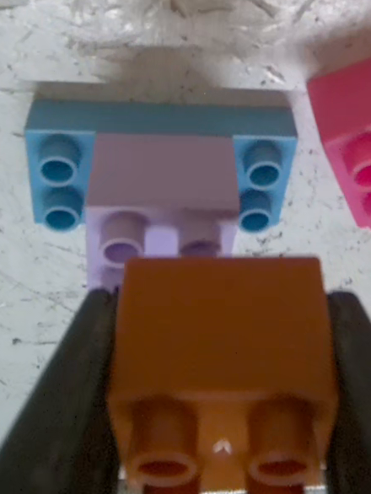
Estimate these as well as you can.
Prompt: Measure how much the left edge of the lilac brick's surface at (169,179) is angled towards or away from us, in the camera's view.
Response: 2° towards us

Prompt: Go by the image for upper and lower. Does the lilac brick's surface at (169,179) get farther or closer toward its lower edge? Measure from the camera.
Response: Closer

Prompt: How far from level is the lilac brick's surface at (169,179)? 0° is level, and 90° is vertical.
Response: 86°

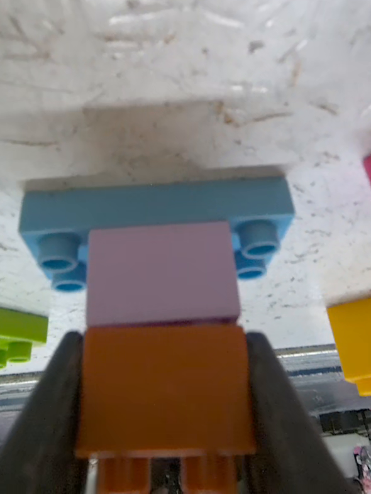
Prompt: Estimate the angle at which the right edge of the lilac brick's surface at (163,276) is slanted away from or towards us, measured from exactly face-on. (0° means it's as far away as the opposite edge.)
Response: 0°

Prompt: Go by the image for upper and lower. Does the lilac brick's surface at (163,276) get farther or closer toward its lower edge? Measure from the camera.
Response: Closer

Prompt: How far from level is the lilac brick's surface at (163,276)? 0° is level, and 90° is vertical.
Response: 85°

